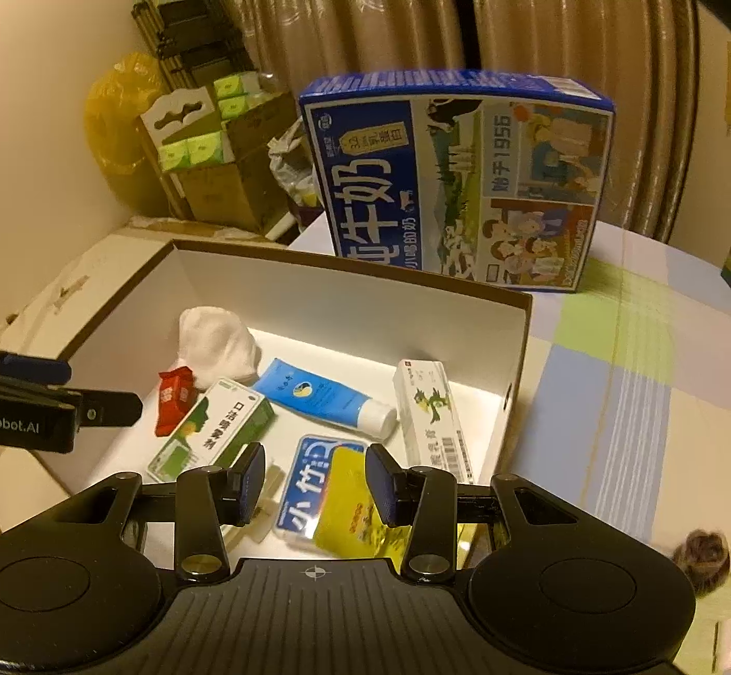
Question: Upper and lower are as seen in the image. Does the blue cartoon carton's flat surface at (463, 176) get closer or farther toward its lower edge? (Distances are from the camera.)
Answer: farther

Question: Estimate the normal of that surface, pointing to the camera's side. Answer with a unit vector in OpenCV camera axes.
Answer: [-0.10, 0.75, -0.65]

